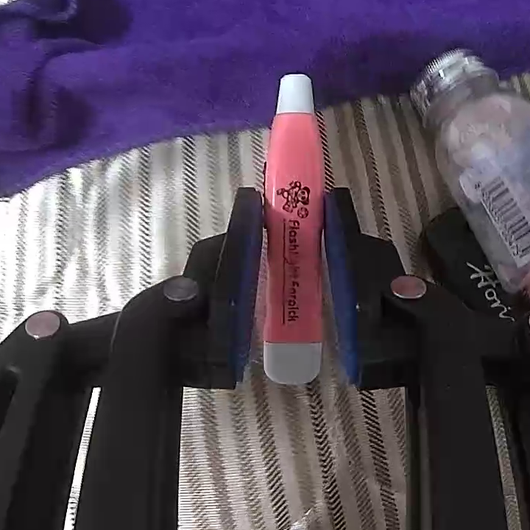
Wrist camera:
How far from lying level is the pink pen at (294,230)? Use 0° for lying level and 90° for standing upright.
10 degrees

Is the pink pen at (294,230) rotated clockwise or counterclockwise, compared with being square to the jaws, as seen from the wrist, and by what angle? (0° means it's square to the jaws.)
0 degrees

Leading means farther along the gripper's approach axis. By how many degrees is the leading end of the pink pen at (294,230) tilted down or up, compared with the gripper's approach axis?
52 degrees up

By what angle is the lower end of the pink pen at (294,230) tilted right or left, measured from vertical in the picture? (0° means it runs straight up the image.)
0 degrees

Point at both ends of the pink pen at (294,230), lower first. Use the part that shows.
(294,384) and (294,74)

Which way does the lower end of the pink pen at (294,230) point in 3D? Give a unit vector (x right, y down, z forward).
(-0.01, 1.00, -0.01)

